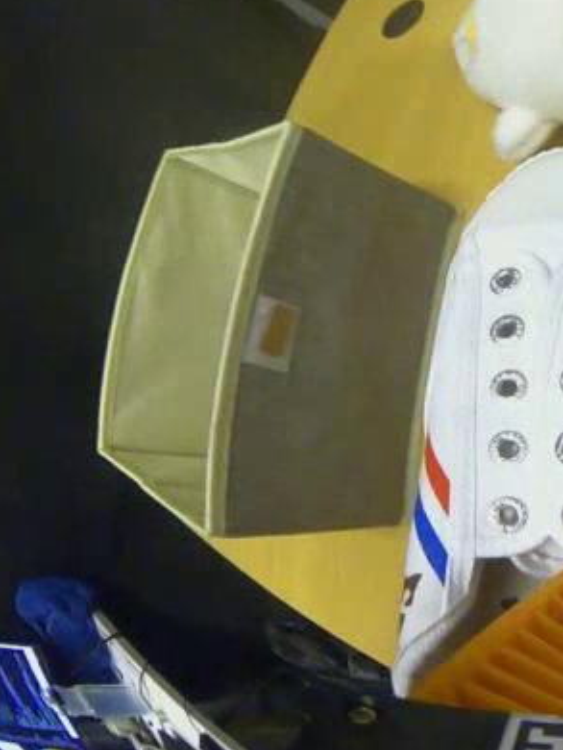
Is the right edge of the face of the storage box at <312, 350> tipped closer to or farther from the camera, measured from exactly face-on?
farther
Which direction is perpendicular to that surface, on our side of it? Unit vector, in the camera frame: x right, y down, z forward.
x=0.64, y=0.12, z=-0.76
